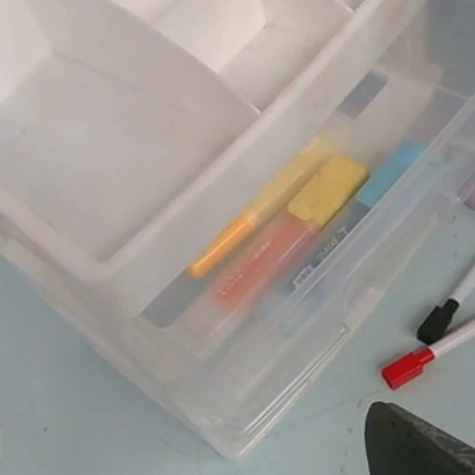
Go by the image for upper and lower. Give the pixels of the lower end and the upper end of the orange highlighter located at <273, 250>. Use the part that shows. <195, 333> and <357, 160>
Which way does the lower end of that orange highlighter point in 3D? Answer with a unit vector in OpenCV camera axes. (-0.67, 0.71, -0.19)
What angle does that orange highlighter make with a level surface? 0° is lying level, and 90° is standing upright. 6°.
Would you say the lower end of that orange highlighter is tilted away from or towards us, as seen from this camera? Towards.
